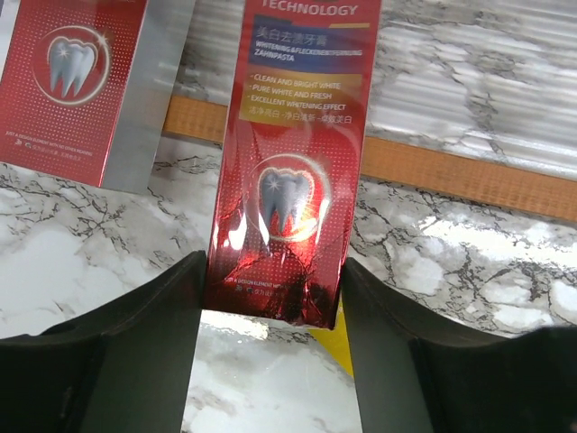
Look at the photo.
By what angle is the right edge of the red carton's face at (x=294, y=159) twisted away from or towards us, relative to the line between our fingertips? 3° towards
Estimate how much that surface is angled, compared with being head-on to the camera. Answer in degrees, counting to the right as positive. -2
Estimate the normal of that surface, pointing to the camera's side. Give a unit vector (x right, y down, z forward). (-0.06, -0.01, -1.00)
